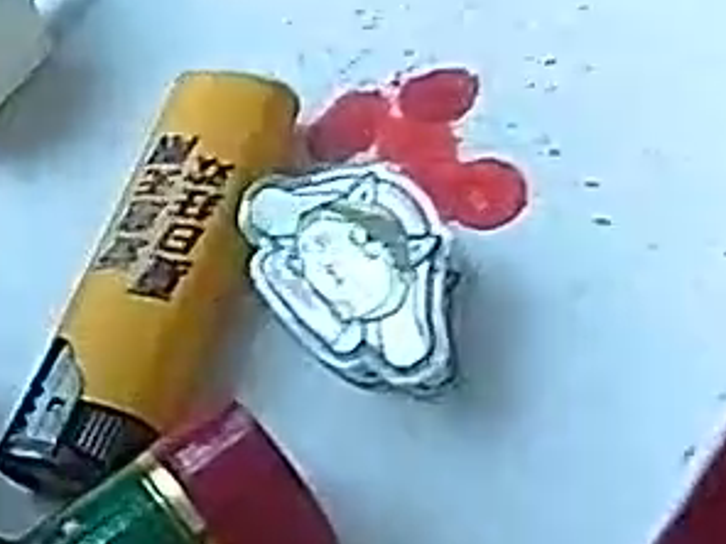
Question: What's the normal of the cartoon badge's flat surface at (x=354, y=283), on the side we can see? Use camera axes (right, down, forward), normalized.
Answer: [-0.31, -0.39, -0.87]

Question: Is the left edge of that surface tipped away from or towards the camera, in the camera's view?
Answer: Away from the camera

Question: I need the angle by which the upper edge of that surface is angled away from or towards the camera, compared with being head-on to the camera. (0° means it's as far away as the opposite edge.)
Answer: Away from the camera by 24°

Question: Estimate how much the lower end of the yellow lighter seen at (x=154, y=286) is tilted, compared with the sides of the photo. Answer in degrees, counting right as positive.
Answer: -21

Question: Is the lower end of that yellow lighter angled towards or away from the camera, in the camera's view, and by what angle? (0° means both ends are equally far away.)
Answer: Towards the camera by 27°

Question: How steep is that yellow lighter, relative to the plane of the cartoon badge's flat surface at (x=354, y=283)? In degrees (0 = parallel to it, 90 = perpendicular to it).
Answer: 10°

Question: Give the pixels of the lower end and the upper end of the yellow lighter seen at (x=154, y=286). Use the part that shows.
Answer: (x=67, y=506) and (x=234, y=63)

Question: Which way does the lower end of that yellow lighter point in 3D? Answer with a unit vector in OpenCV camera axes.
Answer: [-0.24, 0.84, -0.49]

